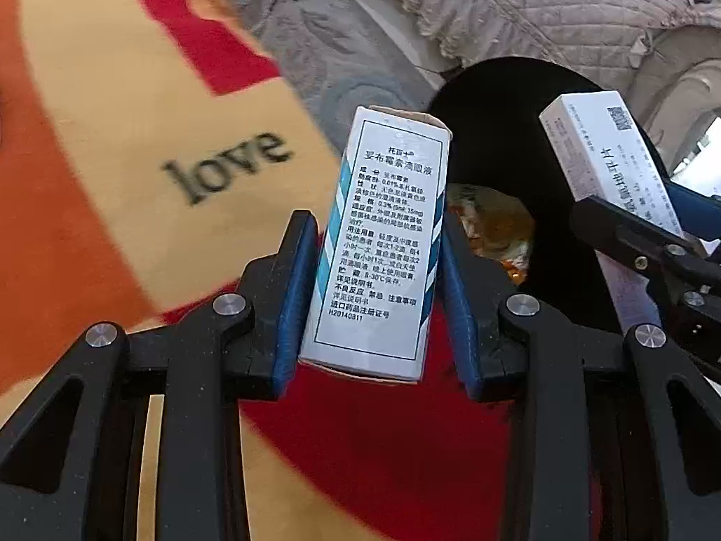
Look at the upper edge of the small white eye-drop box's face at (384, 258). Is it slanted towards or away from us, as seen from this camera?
away
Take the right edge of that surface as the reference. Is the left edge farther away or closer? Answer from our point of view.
closer
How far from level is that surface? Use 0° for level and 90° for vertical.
4°
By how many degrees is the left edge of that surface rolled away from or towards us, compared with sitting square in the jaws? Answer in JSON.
{"direction": "towards", "degrees": 11}
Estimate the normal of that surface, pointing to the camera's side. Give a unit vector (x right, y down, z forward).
x=0.17, y=-0.23, z=-0.96
